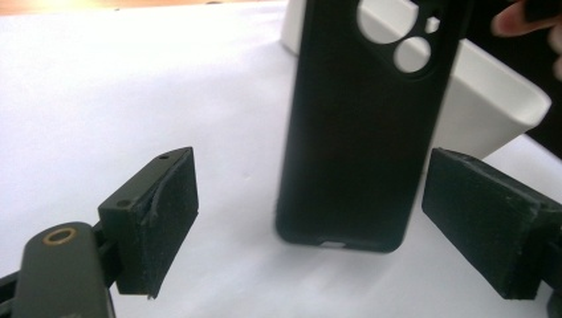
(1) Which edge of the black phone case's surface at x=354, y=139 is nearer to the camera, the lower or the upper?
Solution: the upper edge
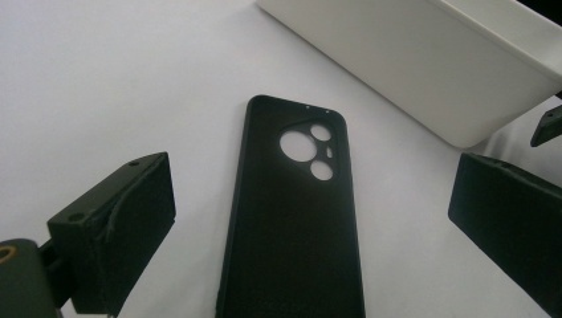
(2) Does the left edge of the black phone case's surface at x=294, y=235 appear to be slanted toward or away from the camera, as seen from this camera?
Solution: toward the camera
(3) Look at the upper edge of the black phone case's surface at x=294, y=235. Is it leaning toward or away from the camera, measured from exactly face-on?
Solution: away from the camera
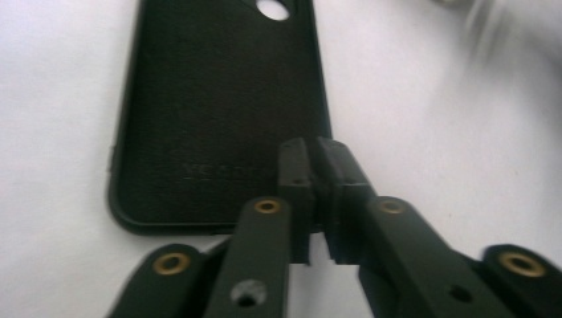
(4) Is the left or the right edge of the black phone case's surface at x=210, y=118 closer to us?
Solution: the left edge
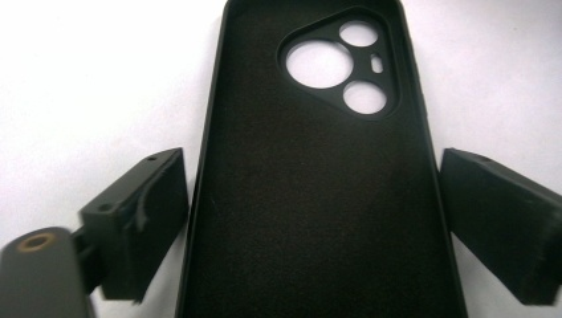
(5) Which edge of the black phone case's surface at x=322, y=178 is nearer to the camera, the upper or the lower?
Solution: the lower edge
